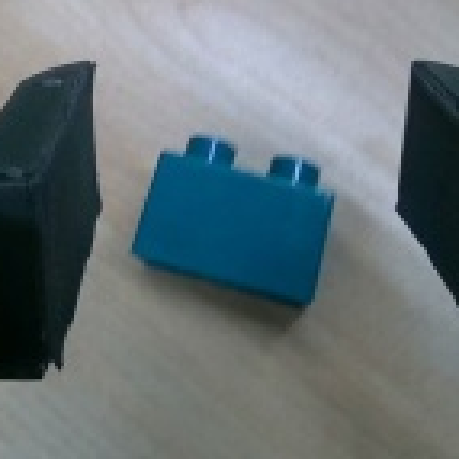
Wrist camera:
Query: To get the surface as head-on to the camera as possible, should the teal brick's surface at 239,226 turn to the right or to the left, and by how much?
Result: turn it 1° to the right
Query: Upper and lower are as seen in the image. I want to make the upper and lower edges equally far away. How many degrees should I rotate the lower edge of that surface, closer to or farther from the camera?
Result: turn it 5° farther from the camera
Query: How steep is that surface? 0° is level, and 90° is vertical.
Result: 5°
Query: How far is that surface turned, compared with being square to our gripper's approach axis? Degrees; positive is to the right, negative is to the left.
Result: -7
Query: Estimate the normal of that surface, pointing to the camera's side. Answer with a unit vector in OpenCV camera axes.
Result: x=-0.04, y=-0.09, z=-1.00
